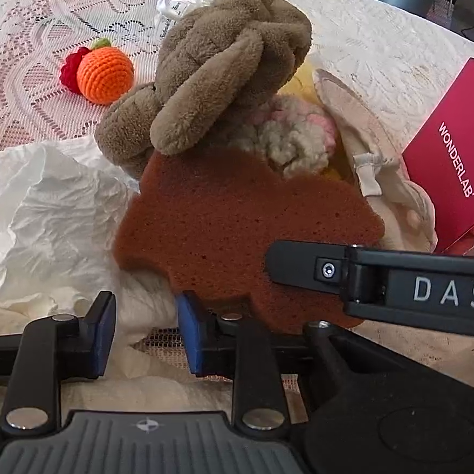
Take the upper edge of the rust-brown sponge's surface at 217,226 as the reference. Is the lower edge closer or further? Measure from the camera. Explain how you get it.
Normal (right, down, forward): x=0.20, y=-0.32, z=-0.93
Result: closer
